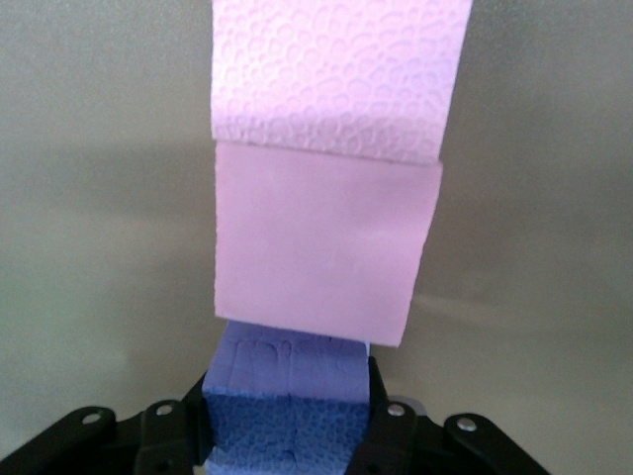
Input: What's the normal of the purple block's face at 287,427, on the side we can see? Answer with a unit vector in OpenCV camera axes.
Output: x=-0.07, y=0.30, z=-0.95
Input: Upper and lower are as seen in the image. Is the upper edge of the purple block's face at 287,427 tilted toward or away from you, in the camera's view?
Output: toward me
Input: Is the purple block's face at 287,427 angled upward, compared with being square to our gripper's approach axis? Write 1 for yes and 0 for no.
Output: 0
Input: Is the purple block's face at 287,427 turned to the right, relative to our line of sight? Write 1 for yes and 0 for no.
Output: 0
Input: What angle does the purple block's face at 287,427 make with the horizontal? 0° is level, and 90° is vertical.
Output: 5°
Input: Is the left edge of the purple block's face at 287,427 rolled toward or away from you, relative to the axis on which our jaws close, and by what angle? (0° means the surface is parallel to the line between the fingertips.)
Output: away from me by 4°
